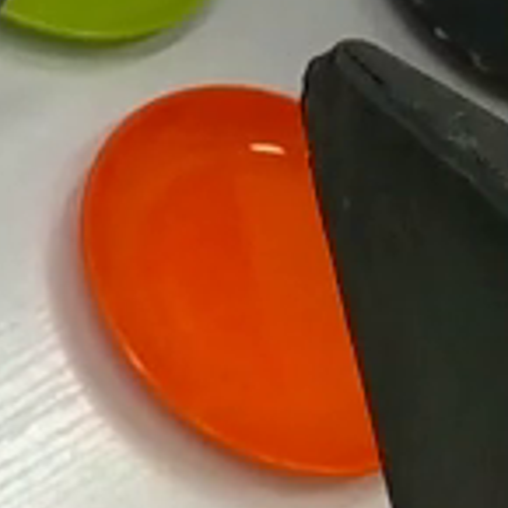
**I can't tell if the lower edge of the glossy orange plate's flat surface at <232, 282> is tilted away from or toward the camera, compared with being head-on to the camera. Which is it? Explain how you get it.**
Normal (right, down, forward): [0.41, -0.48, -0.77]
Result: Toward

